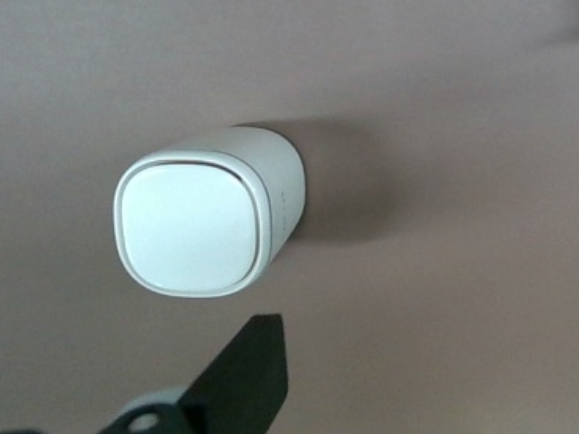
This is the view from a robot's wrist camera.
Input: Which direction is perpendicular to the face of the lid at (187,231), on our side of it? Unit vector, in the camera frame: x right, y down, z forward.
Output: x=-0.31, y=0.34, z=-0.89
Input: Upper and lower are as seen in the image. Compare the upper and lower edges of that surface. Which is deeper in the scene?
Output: lower
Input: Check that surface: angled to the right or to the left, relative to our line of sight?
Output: left
